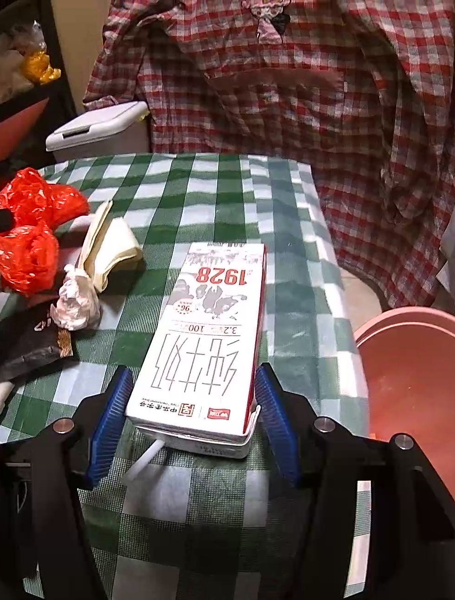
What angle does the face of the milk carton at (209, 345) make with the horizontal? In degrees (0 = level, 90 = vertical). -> 7°
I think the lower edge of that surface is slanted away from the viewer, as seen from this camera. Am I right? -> no
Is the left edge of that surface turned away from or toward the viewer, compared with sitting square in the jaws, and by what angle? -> 8° away
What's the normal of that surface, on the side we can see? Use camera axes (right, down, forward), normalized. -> (-0.05, -0.71, -0.70)
